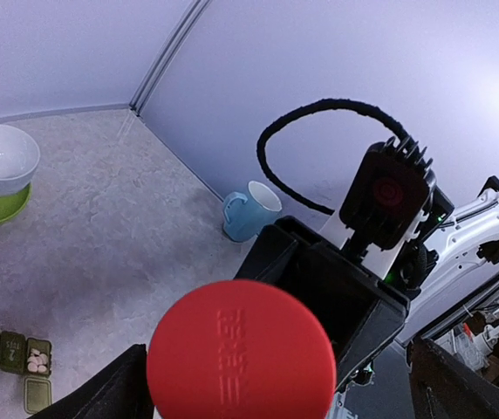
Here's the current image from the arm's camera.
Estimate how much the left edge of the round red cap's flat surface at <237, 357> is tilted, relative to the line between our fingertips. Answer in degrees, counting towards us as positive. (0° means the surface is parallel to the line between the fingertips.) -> 1
